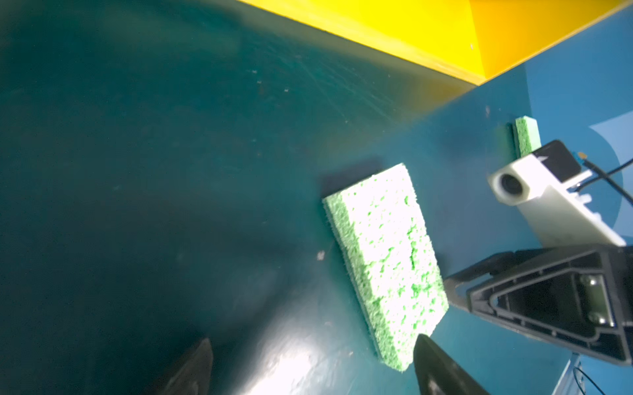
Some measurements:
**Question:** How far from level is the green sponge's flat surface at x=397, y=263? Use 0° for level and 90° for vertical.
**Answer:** 4°

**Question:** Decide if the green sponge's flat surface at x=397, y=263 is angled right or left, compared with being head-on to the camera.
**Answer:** right

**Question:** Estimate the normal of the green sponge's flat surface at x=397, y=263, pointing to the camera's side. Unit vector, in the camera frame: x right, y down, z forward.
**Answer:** x=0.51, y=-0.17, z=-0.84

